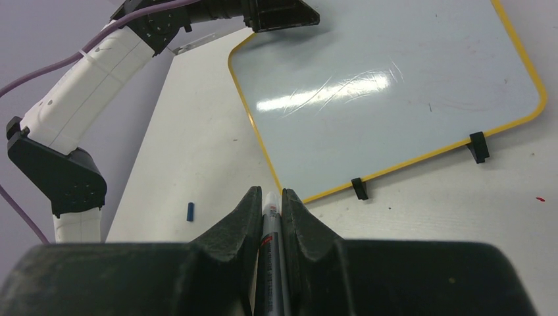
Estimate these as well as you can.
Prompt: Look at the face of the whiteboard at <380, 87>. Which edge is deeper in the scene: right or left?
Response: The left edge

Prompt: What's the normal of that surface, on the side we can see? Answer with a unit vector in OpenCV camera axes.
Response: (-0.53, 0.13, -0.84)

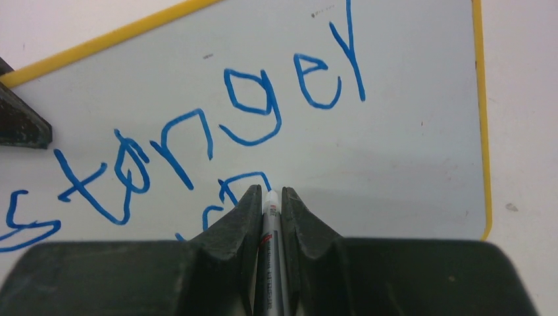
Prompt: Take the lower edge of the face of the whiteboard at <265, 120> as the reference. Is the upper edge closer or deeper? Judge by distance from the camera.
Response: Closer

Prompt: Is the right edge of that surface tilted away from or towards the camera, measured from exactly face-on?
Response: Away from the camera

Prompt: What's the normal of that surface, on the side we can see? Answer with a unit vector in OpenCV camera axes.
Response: (0.26, 0.31, -0.91)

